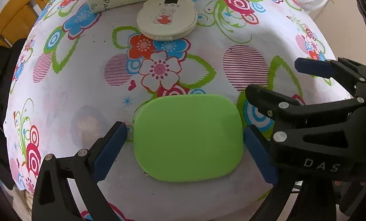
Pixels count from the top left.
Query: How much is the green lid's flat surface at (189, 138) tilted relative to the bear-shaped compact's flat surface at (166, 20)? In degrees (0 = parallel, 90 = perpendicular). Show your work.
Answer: Normal (right, down, forward): [0.03, -0.20, -0.98]
Other normal: [0.03, -0.21, -0.98]
Result: 0°.
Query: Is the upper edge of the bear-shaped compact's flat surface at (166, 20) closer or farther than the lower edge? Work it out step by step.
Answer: Normal (right, down, forward): [0.03, -0.21, -0.98]
Result: Farther.
